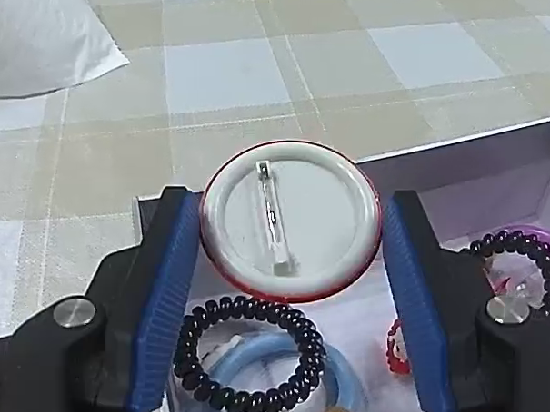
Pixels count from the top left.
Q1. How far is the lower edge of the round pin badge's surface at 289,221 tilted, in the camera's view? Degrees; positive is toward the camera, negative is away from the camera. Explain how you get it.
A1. Normal (right, down, forward): [-0.01, -0.40, -0.92]
Result: 22

